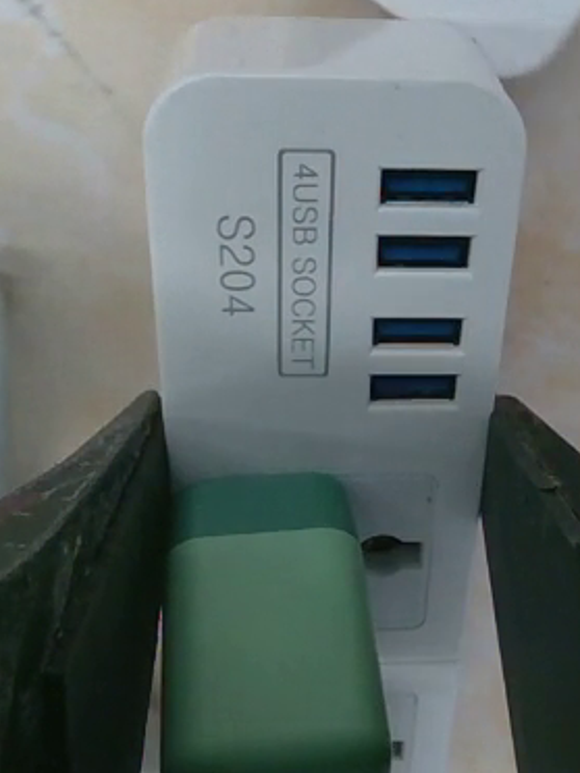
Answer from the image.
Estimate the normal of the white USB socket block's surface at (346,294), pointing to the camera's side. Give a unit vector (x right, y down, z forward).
(0.04, 0.53, -0.84)
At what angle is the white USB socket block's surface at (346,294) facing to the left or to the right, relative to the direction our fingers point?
6° to the right
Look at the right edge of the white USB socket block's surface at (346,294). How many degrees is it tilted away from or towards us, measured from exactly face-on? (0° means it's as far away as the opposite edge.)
6° away from us
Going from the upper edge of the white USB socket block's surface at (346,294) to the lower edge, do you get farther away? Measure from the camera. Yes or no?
yes
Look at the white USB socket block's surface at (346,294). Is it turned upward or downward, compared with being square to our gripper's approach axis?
upward
